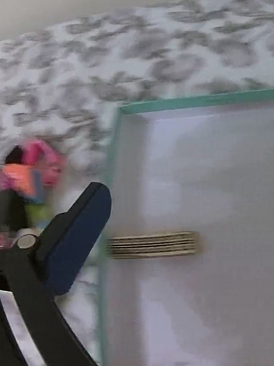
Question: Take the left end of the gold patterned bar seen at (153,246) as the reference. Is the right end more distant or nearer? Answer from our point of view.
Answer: nearer

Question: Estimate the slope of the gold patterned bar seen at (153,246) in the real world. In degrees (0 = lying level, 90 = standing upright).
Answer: 1 deg

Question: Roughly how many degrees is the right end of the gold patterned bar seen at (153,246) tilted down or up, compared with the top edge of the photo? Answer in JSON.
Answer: {"direction": "up", "degrees": 4}

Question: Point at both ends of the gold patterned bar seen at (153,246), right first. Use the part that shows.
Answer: (200,242) and (106,248)

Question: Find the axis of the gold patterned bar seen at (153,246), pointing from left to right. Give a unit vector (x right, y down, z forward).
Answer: x=0.94, y=-0.12, z=-0.33

